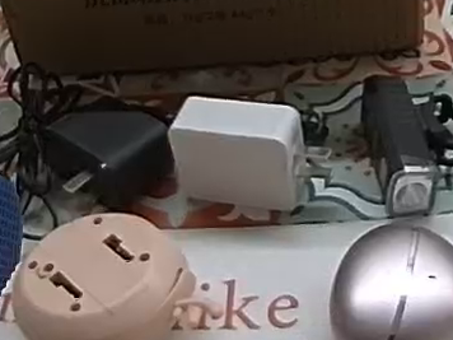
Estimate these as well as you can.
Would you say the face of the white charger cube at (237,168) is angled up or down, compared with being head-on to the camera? down
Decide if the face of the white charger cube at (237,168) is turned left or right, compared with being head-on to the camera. left
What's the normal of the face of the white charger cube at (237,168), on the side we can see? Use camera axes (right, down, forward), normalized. (-0.32, 0.67, -0.67)
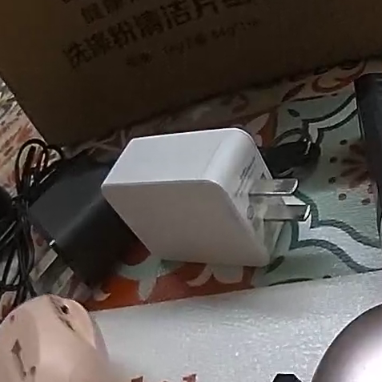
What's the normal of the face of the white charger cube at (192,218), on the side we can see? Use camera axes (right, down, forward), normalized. (-0.41, 0.74, -0.54)
